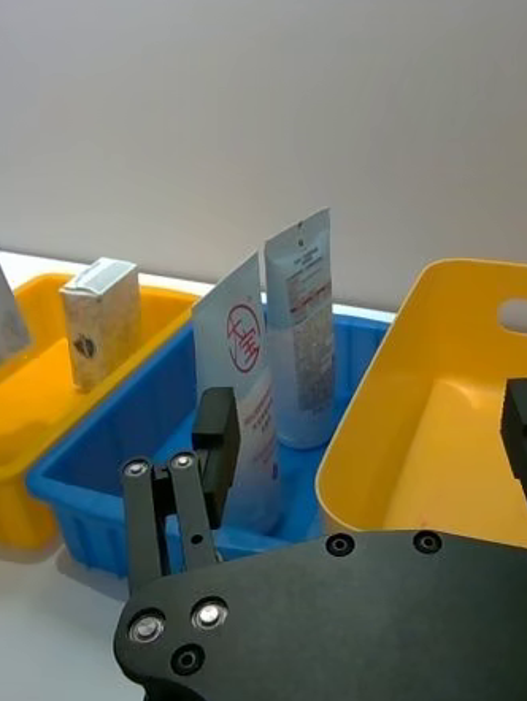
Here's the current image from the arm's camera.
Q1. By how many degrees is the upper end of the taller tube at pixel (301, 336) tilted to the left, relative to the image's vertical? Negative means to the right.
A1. 2

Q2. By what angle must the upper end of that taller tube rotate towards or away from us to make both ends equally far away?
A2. turn it away from us by 29 deg

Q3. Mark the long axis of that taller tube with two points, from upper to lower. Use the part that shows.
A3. (296, 210) and (306, 462)

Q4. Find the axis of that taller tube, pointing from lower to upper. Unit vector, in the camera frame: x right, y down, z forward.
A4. x=-0.06, y=-0.87, z=-0.49

